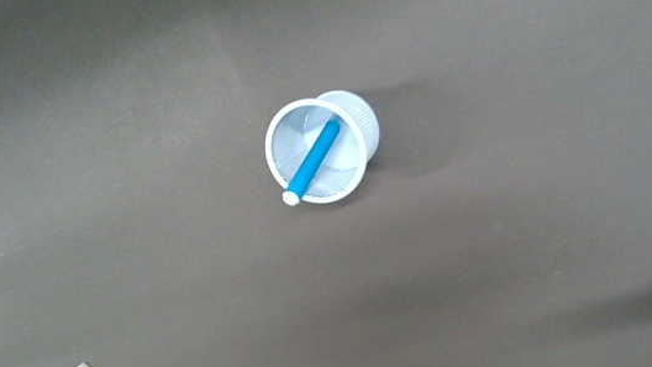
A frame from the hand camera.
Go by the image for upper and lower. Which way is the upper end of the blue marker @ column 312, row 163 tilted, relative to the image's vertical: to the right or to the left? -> right
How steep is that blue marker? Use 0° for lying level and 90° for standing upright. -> 53 deg
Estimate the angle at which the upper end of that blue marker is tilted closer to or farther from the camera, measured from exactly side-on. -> 34 deg farther
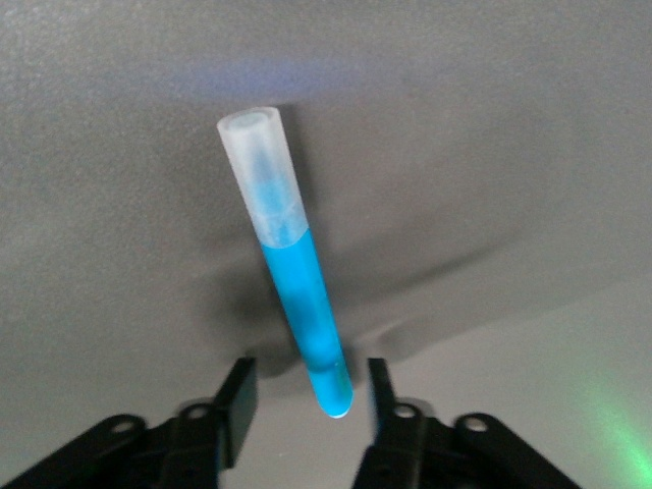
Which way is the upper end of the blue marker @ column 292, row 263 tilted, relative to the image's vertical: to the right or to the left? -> left
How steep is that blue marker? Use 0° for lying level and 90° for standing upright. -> 3 deg
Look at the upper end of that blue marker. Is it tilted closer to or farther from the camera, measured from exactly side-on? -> closer
